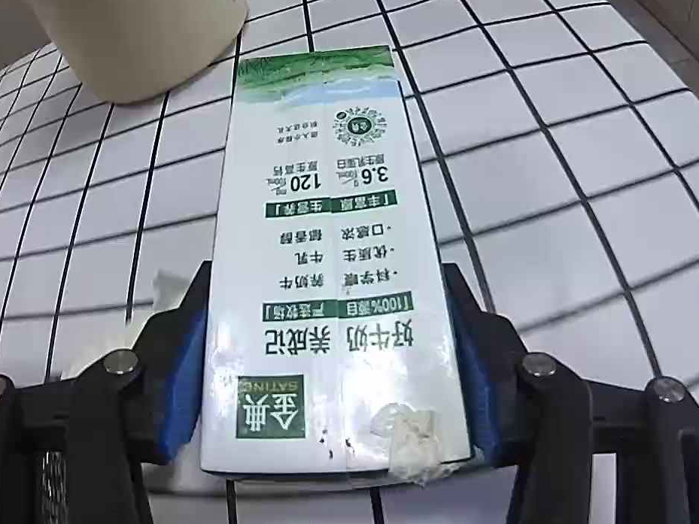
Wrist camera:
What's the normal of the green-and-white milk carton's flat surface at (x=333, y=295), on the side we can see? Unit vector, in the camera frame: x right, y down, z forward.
(-0.09, -0.47, -0.88)

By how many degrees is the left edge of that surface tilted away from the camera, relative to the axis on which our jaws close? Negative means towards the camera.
7

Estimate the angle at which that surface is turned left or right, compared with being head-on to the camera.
7 deg left

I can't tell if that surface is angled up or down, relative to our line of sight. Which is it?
up

